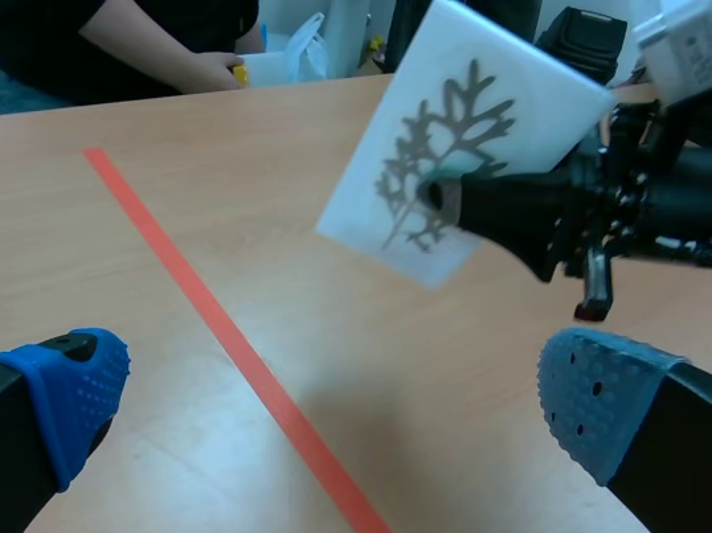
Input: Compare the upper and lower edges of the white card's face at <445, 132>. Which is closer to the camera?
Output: upper
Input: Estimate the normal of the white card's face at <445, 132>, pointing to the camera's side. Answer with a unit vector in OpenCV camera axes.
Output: [-0.18, 0.57, -0.80]
